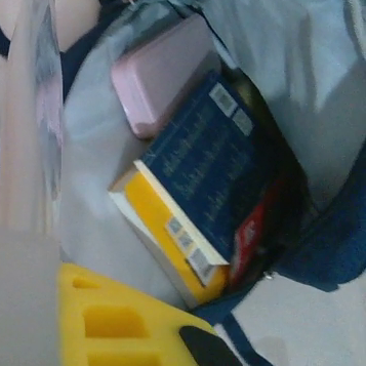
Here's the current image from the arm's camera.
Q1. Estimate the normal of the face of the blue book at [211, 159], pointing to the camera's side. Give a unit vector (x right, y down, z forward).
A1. x=0.67, y=-0.23, z=-0.70

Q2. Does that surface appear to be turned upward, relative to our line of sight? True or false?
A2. true

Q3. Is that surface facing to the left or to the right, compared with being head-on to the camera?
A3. to the right

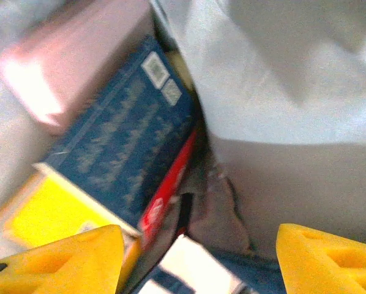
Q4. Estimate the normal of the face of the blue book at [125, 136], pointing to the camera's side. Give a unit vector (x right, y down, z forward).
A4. x=0.78, y=-0.11, z=-0.61

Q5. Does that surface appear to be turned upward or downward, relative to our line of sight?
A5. upward

